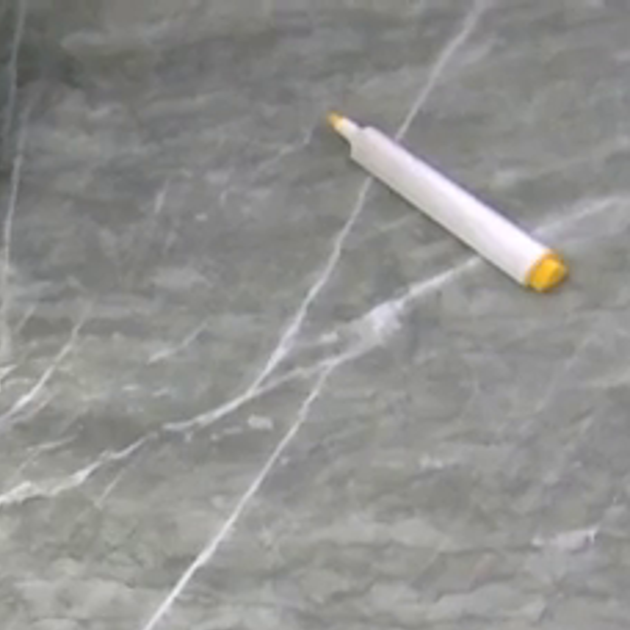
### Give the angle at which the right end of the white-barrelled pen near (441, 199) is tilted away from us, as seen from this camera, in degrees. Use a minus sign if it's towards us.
-28

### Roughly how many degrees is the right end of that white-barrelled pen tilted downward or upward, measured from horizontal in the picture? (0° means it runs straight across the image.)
down by 37 degrees

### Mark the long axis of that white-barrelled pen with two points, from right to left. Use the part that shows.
(557, 284) and (330, 116)

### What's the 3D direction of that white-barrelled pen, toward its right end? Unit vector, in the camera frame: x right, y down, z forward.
(0.64, 0.61, -0.47)

